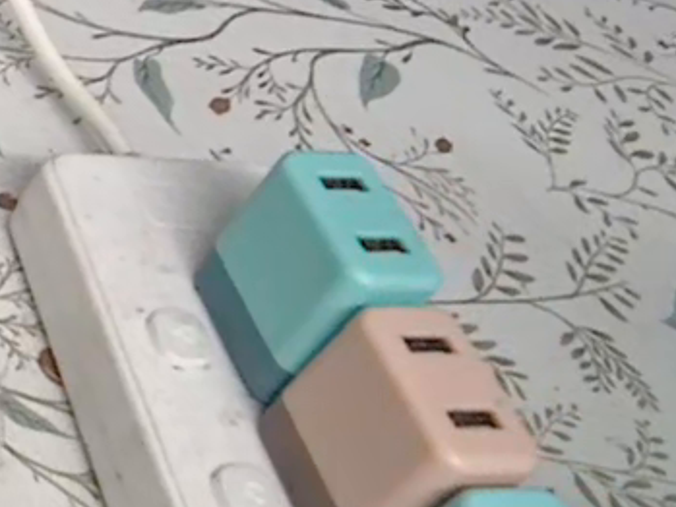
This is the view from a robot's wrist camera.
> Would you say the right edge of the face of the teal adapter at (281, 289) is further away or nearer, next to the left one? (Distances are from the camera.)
Nearer
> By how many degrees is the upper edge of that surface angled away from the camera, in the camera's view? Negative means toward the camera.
1
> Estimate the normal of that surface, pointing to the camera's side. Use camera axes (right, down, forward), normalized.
(-0.72, -0.03, -0.69)
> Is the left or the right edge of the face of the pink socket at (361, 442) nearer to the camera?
The right edge
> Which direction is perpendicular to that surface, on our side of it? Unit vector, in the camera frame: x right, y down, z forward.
(-0.71, -0.04, -0.70)
